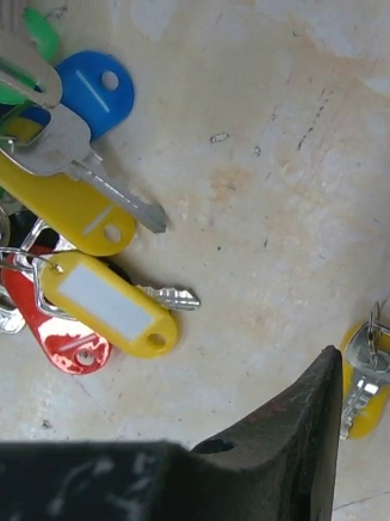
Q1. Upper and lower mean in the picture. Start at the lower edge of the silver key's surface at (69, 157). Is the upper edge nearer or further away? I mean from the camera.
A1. further away

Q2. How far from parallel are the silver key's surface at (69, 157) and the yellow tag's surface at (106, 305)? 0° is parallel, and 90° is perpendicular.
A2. 49 degrees

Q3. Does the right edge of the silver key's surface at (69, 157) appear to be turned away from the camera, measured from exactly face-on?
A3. yes

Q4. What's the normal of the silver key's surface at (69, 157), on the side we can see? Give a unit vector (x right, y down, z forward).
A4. (0.40, -0.26, -0.88)

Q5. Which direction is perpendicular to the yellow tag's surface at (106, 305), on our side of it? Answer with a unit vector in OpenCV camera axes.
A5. (-0.18, 0.33, -0.93)

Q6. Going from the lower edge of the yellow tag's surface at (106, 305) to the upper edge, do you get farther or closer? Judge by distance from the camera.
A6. closer

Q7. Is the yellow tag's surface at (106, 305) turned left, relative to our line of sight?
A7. yes

